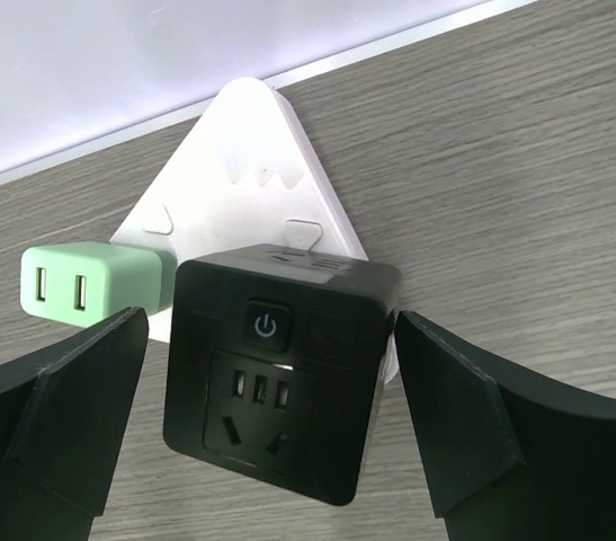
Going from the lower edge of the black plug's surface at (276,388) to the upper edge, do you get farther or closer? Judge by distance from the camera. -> Closer
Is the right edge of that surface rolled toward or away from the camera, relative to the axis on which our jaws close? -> Toward
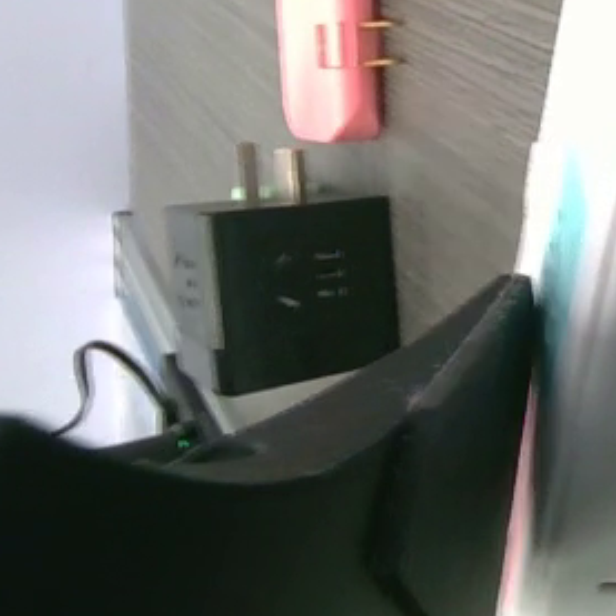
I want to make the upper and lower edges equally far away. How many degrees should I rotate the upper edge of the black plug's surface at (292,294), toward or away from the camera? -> Turn it 7° away from the camera
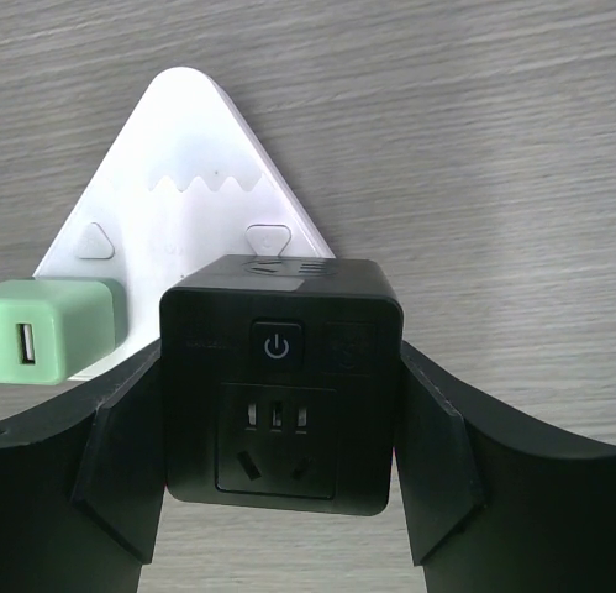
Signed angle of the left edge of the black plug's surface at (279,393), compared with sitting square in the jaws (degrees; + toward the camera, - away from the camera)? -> -7
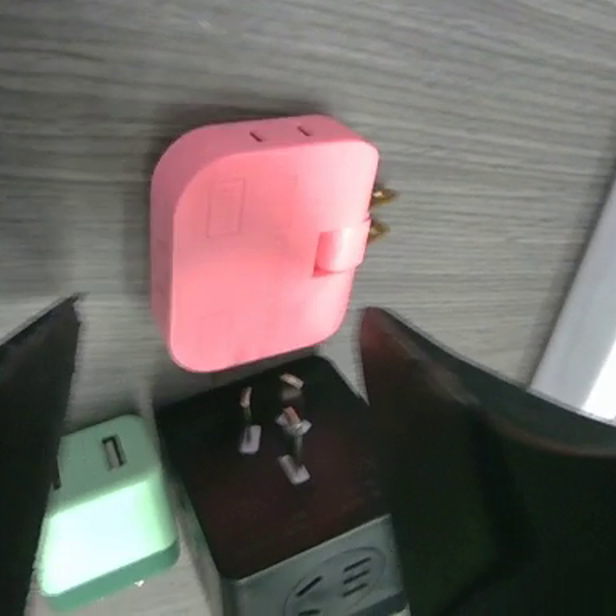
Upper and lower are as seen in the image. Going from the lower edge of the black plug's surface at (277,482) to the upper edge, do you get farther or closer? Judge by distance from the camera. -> Farther
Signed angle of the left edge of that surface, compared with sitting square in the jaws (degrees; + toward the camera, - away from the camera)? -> -5
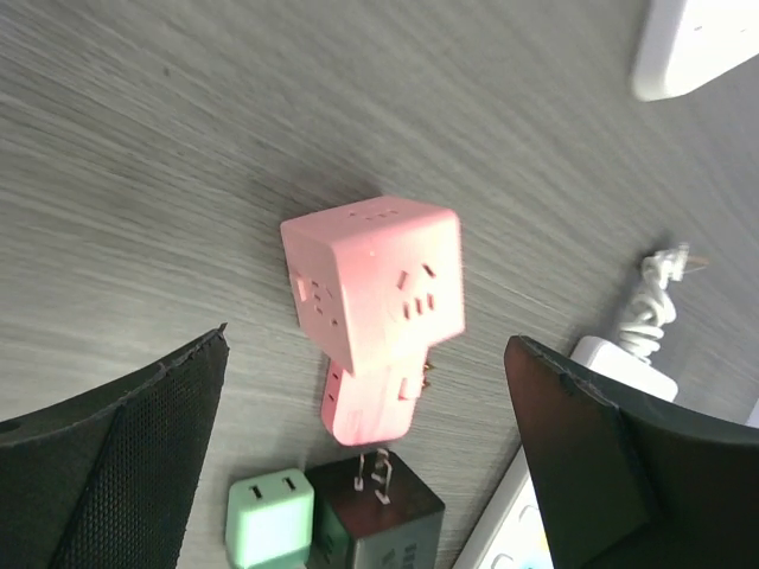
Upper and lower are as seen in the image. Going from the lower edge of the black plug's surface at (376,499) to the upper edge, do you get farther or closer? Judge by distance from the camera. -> Farther
